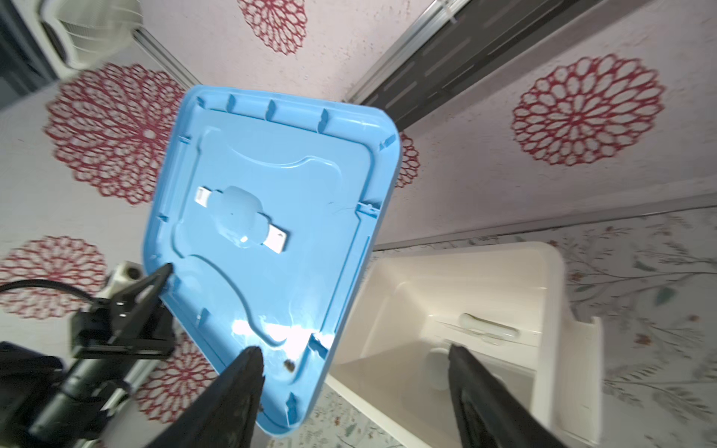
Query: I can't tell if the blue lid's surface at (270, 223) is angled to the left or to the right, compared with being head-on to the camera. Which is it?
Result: left
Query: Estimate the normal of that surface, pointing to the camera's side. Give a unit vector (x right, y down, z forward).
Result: (-0.49, -0.09, -0.87)
